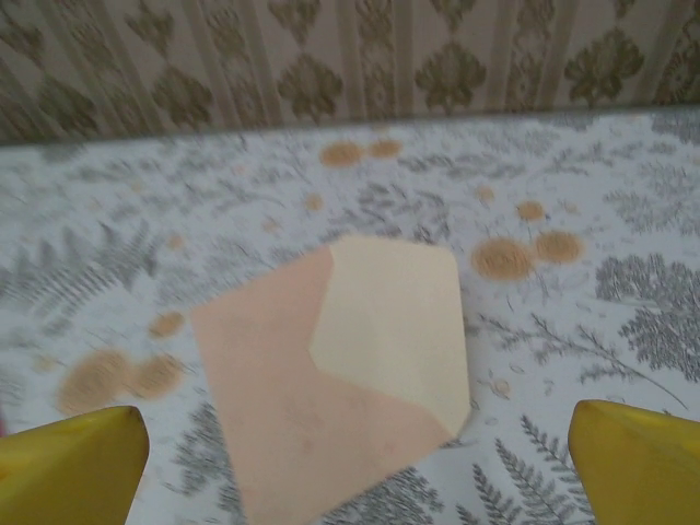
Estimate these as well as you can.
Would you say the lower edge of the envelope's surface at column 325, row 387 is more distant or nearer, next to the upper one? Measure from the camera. Nearer
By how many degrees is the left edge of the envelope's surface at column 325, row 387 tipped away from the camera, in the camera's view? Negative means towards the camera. 11
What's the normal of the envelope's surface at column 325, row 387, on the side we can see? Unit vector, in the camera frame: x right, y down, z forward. (-0.12, -0.64, -0.76)
